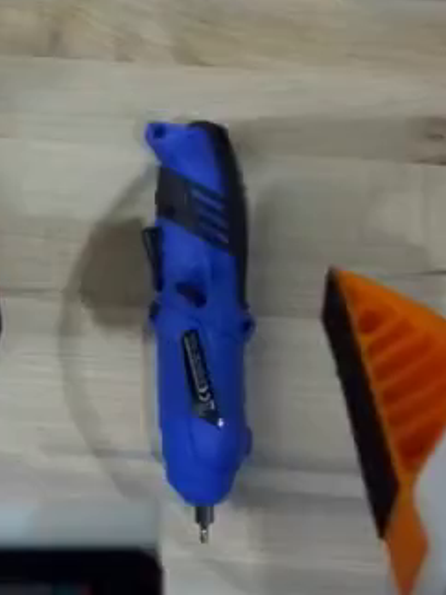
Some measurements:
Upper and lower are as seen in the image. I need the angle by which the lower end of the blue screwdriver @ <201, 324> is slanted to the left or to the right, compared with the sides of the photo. 2 deg to the right
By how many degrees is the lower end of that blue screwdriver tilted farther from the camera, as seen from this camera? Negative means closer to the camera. 7
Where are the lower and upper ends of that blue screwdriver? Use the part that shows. <207, 542> and <196, 120>
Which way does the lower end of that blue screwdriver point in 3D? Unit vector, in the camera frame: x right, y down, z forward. x=0.02, y=1.00, z=0.08
